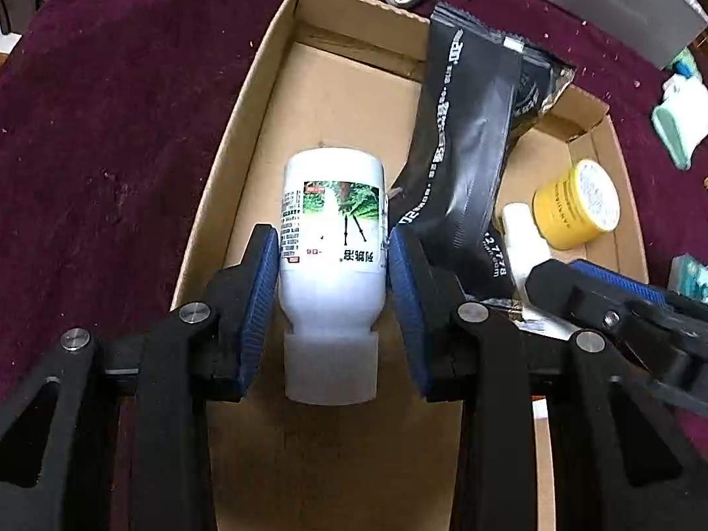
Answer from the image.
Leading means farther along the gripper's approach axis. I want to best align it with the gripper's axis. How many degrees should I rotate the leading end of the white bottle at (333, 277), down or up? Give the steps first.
Ends: upper (330, 148); lower (335, 404)
Axis, lower to upper (right, down, forward): x=-0.03, y=-1.00, z=-0.01
Fingers: x=-0.07, y=-0.56, z=0.83
Result: turn it down by 57 degrees
